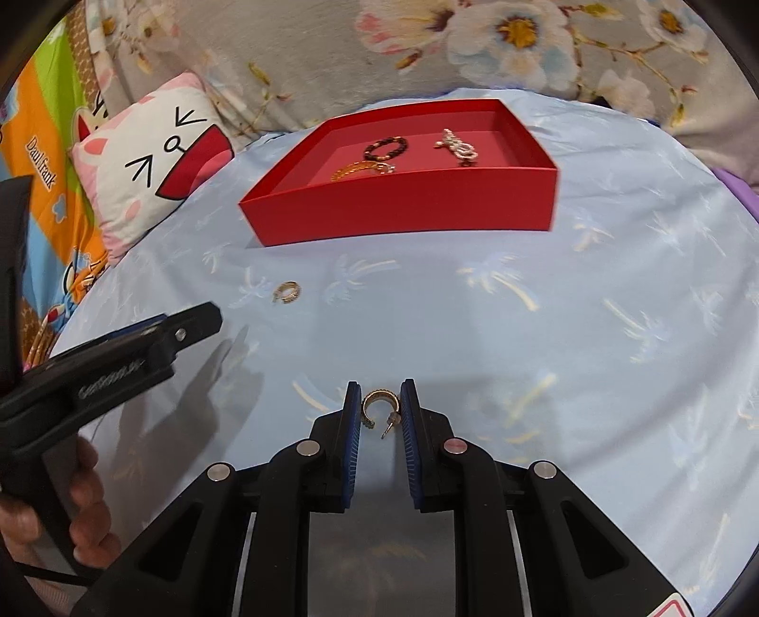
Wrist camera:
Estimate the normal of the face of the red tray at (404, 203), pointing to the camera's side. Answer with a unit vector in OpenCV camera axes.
[-0.17, 0.79, -0.59]
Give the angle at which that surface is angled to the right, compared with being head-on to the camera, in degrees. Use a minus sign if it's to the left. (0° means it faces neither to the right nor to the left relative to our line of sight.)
-7
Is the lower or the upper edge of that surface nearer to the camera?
Upper.
